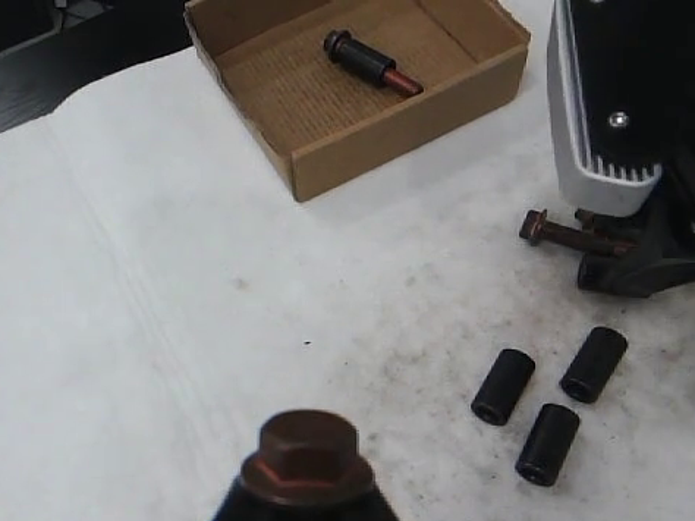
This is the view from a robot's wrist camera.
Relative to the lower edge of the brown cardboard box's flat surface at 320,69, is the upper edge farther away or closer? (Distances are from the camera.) Farther away
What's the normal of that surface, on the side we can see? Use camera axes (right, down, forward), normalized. (-0.06, -0.56, -0.83)
